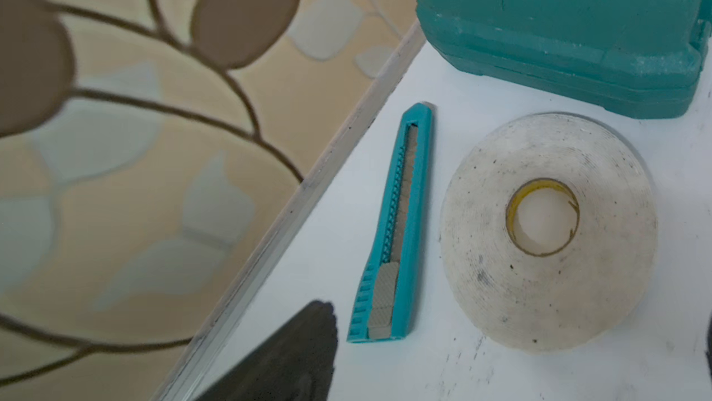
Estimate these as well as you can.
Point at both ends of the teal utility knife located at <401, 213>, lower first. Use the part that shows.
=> <379, 344> and <421, 102>
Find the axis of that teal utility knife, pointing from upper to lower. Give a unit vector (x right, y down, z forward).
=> (-0.19, 0.91, -0.36)
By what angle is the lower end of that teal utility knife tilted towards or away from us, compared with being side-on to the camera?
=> 22° towards
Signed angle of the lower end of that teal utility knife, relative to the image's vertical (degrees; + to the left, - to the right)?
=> 10
